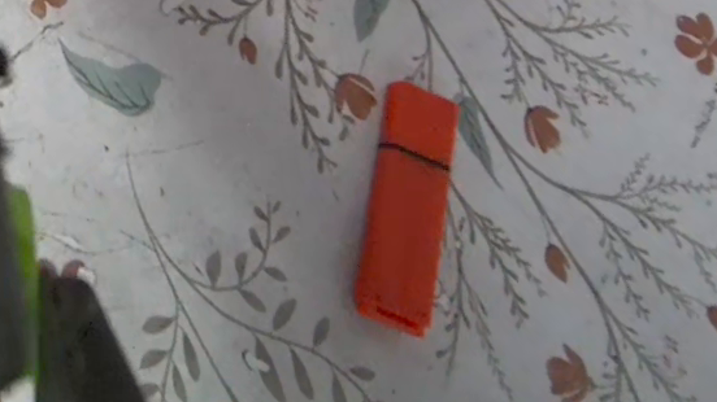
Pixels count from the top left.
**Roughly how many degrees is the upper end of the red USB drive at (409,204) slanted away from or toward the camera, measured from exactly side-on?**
away from the camera by 11 deg

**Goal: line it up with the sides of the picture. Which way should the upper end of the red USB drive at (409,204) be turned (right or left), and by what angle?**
turn it left by 9 deg

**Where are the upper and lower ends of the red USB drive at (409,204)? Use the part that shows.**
(426,88) and (390,326)

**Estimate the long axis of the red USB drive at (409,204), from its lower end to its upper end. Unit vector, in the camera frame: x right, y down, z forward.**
x=0.24, y=-0.95, z=0.19

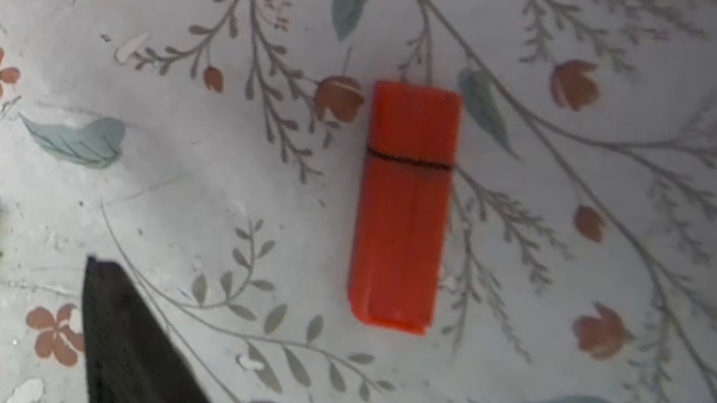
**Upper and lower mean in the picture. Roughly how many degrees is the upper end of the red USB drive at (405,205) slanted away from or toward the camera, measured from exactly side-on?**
toward the camera by 13 deg

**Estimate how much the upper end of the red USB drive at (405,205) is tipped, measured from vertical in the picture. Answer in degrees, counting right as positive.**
8

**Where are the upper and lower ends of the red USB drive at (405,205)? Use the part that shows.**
(421,85) and (388,332)

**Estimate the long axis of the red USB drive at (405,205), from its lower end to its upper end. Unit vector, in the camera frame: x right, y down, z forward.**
x=0.20, y=-0.95, z=-0.24

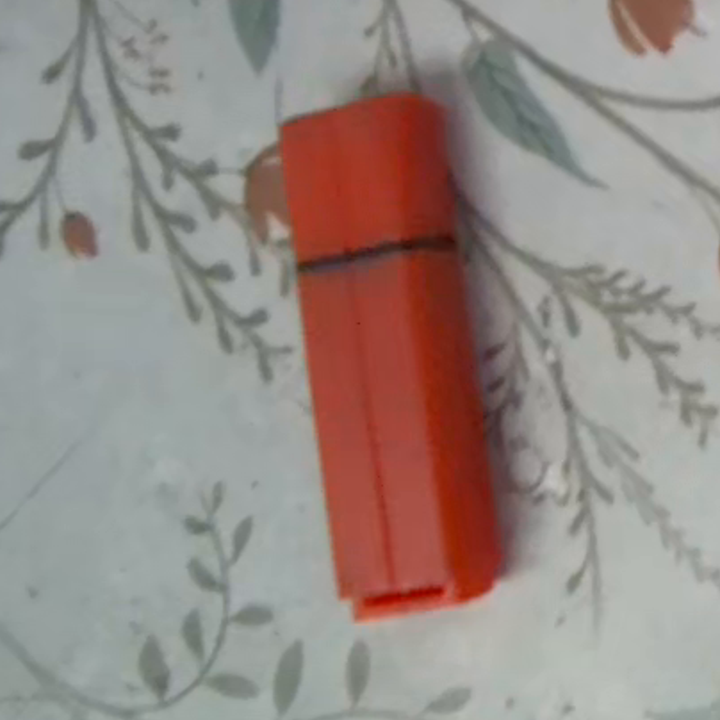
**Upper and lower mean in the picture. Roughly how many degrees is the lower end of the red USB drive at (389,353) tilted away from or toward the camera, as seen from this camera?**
0 deg

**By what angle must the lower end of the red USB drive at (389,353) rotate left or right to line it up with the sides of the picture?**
turn it left by 6 deg

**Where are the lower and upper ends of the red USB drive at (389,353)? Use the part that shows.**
(419,615) and (360,95)

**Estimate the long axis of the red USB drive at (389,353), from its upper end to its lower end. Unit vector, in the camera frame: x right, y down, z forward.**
x=0.13, y=0.99, z=0.00

